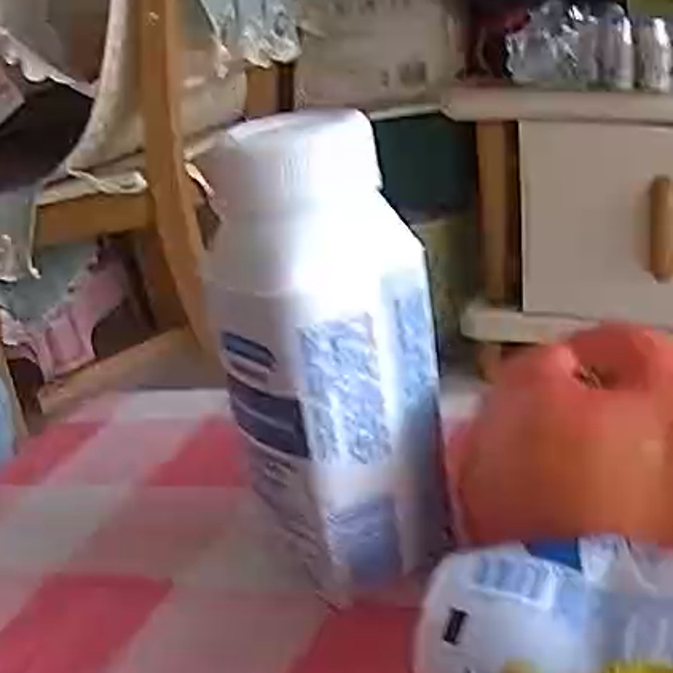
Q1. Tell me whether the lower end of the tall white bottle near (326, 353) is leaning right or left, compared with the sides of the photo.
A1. Right.

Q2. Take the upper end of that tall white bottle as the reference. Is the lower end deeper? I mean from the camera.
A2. Yes.

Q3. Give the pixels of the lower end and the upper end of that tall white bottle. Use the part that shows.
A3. (383, 593) and (273, 115)

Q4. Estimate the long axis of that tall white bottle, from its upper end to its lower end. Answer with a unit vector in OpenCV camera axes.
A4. (0.21, 0.93, 0.28)

